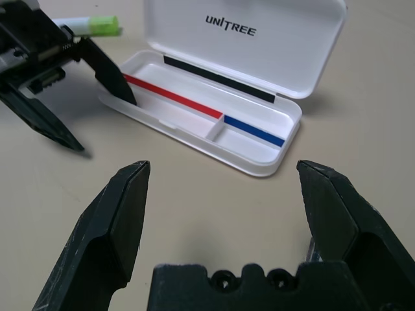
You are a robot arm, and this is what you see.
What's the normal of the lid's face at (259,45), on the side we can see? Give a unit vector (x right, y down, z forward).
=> [-0.51, 0.55, -0.66]
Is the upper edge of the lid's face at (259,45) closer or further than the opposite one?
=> closer
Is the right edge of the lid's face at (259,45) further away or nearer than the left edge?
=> nearer
